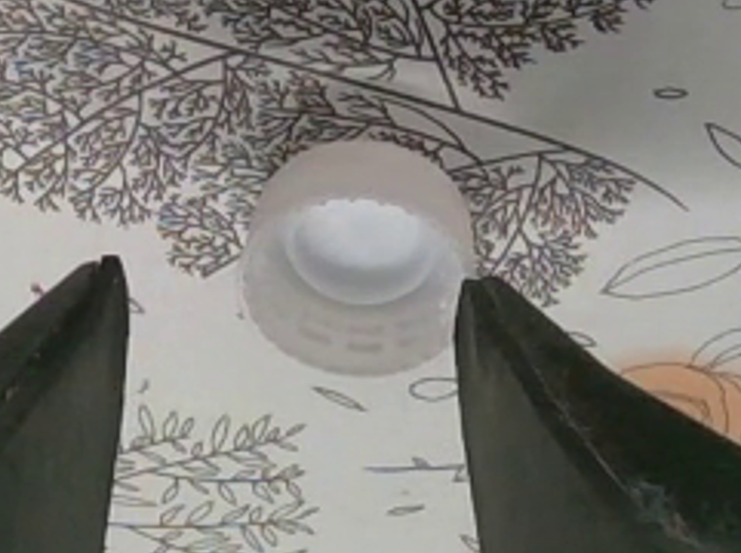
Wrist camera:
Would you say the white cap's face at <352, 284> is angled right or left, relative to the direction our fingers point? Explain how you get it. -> Normal (right, down, forward): [-0.11, 0.48, -0.87]
Fingers: [-0.03, -0.83, 0.56]
Result: left
